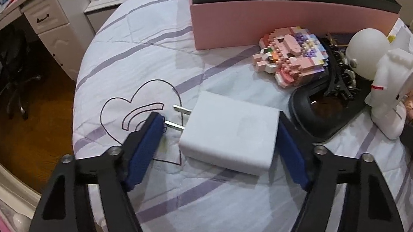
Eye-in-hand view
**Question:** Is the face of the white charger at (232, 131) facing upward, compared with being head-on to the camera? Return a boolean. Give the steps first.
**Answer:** Normal (right, down, forward): x=-0.01, y=-0.47, z=-0.88
Result: True

